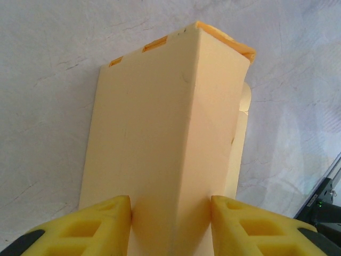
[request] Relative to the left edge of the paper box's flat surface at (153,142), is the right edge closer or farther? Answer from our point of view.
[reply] closer
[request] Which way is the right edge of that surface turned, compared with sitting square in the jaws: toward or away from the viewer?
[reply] toward
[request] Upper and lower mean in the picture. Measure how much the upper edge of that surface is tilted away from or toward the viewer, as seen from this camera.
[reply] 7° away
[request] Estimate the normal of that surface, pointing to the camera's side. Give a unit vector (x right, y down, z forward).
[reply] x=-0.75, y=-0.11, z=-0.65
